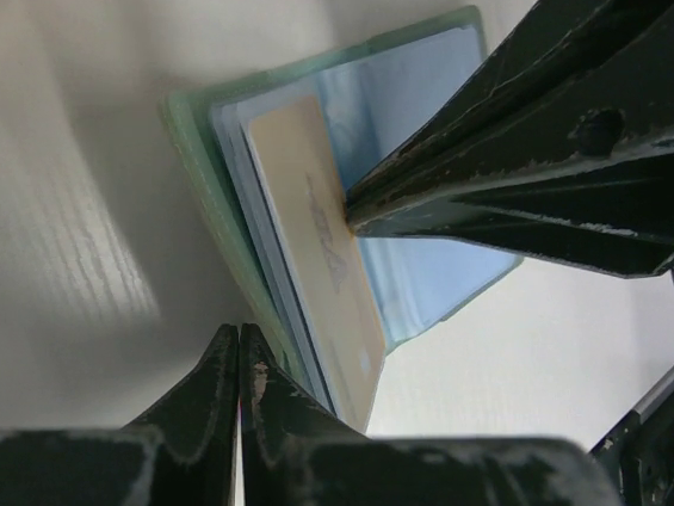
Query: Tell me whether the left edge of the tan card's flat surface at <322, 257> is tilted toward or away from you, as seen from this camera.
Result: toward me
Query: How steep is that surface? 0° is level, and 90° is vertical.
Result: 33°
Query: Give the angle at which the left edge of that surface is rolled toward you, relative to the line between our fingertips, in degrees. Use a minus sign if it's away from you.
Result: 60
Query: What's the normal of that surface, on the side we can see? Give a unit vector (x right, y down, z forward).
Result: (0.94, -0.16, -0.32)
